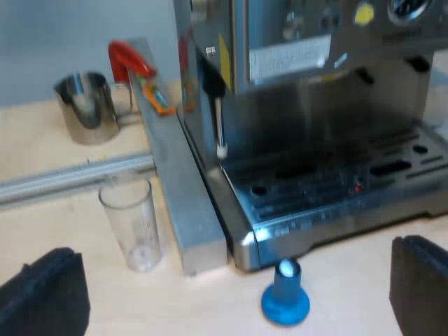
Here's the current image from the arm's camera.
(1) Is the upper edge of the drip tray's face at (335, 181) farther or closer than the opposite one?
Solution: Farther
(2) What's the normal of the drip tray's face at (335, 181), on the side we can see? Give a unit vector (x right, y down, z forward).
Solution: [-0.04, -0.76, -0.65]
